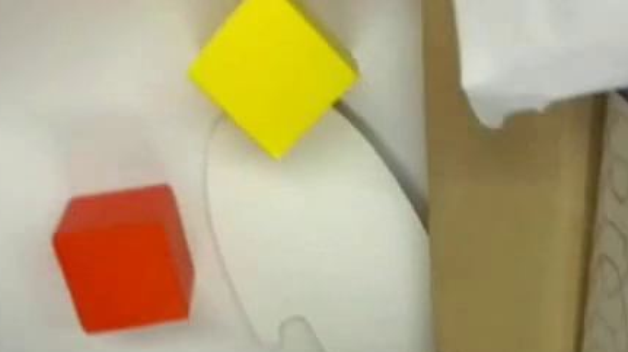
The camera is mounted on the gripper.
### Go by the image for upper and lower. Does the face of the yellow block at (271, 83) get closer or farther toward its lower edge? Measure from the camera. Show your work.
Normal (right, down, forward): x=-0.07, y=0.49, z=-0.87
Result: farther

